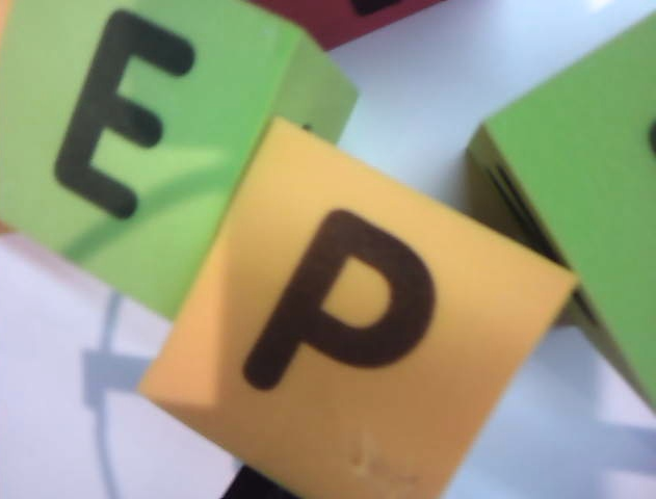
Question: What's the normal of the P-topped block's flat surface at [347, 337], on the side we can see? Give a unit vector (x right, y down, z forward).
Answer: x=-0.21, y=0.06, z=-0.98

